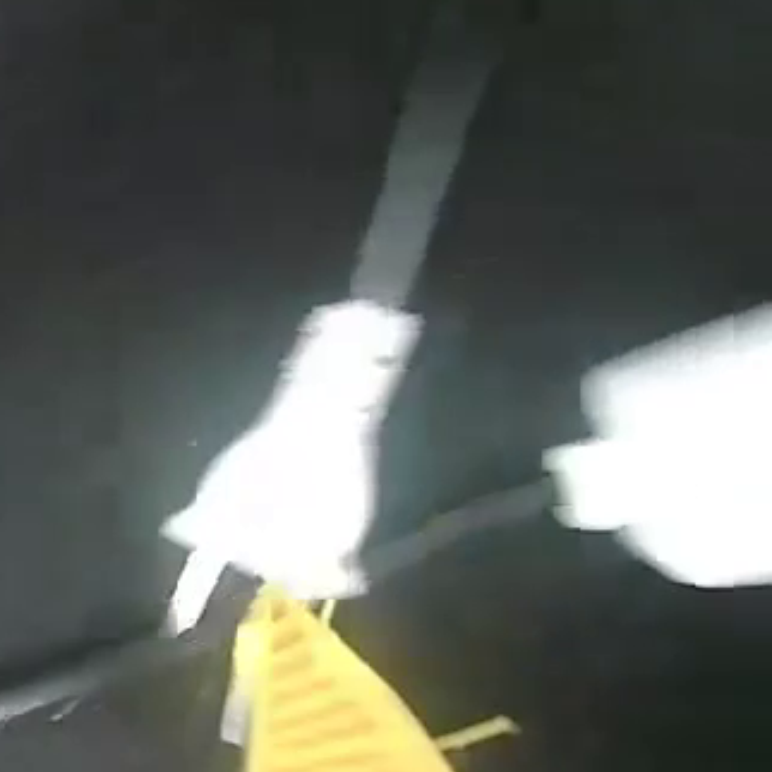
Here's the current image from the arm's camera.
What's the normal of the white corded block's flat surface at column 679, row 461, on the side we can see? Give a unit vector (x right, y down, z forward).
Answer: [0.25, 0.13, -0.96]
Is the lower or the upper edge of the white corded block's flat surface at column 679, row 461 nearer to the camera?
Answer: upper
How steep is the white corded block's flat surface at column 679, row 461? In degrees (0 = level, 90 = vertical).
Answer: 1 deg
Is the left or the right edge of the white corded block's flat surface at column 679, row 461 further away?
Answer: right
